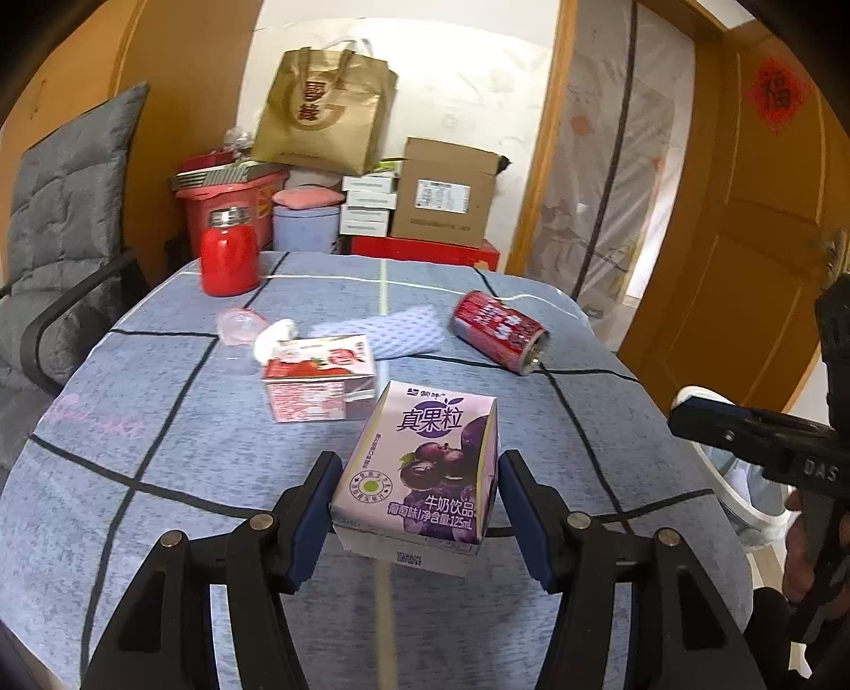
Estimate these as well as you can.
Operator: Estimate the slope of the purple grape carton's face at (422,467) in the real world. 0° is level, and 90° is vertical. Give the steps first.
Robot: Normal (right, down, forward): x=0.04, y=-0.84, z=-0.54
Up: x=0.16, y=-0.84, z=-0.51
Result: 7°
